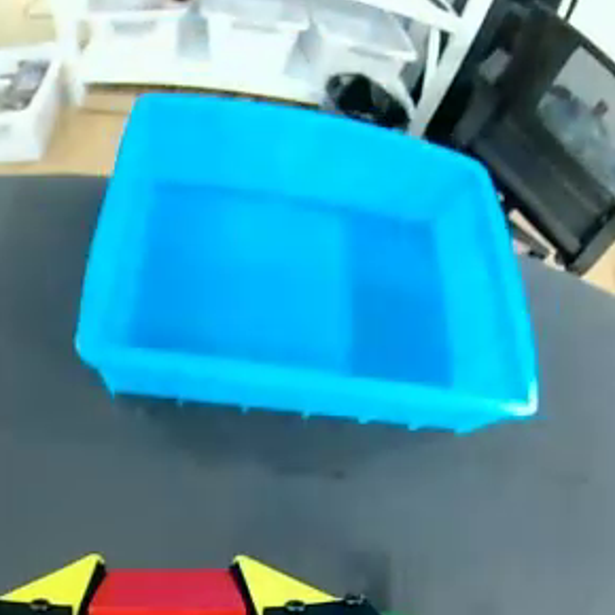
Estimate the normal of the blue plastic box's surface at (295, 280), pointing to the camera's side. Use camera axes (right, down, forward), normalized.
x=0.29, y=-0.40, z=-0.87
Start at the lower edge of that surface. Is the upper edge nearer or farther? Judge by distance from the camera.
Farther.
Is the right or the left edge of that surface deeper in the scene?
The right edge.
